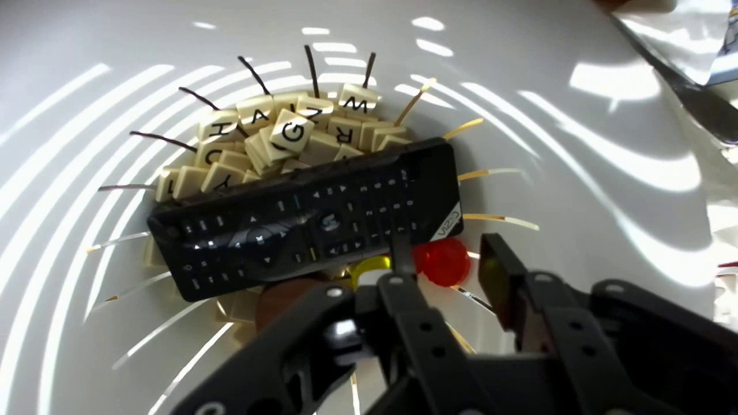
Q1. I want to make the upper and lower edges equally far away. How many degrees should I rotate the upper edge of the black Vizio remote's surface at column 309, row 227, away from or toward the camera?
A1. turn it 18 degrees away from the camera

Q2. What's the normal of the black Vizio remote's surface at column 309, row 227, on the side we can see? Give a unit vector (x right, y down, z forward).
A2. (0.10, 0.27, -0.96)

